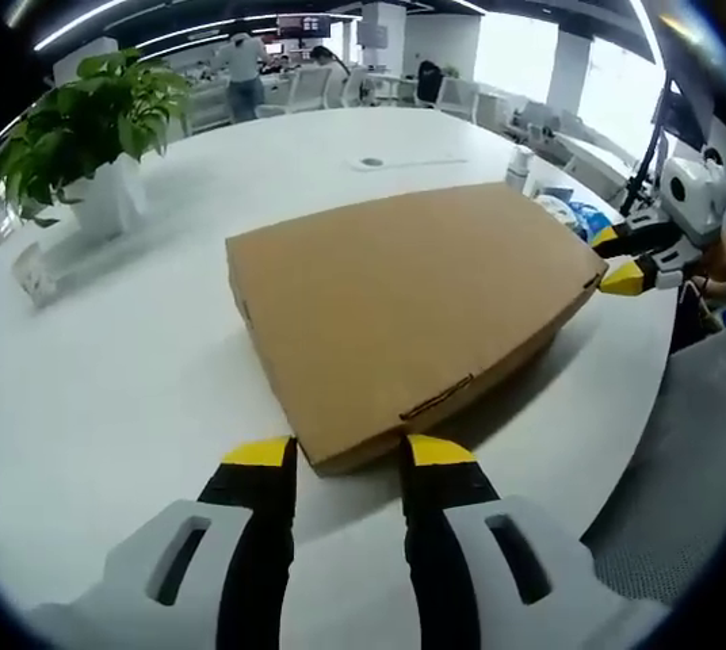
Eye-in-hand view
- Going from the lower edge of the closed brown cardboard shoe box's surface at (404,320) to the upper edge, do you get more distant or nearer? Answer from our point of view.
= More distant.
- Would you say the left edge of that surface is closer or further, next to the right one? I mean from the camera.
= Closer.
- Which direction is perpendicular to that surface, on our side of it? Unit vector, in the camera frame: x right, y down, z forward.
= (0.07, -0.59, -0.80)
